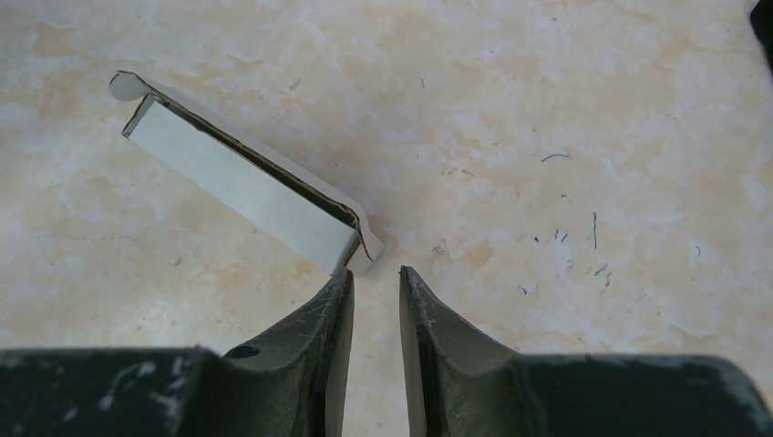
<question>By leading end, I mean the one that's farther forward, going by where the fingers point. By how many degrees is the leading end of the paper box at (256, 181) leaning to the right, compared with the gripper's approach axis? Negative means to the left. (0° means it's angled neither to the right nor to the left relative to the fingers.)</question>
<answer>-59</answer>
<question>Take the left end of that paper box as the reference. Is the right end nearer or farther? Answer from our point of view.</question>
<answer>nearer</answer>
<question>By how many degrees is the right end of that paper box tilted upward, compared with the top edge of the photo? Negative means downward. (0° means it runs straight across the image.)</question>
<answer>-33</answer>
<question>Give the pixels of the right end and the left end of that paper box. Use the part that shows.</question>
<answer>(375, 259) and (107, 84)</answer>
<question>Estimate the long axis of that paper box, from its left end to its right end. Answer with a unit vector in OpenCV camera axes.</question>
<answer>x=0.83, y=0.53, z=-0.16</answer>
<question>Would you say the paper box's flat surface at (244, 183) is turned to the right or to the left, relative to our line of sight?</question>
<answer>left</answer>
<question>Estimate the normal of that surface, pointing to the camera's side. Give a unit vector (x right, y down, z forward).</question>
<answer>x=-0.19, y=0.04, z=-0.98</answer>
